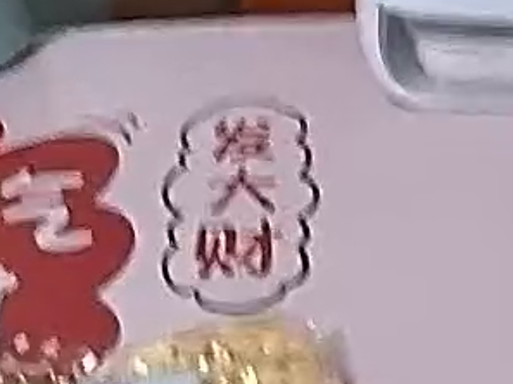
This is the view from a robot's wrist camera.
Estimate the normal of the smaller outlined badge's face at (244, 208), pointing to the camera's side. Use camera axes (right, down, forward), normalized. [-0.05, -0.85, -0.52]
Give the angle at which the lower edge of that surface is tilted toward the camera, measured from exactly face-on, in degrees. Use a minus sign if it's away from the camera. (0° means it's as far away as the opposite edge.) 57
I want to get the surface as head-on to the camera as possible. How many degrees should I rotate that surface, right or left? Turn it right by 6 deg.
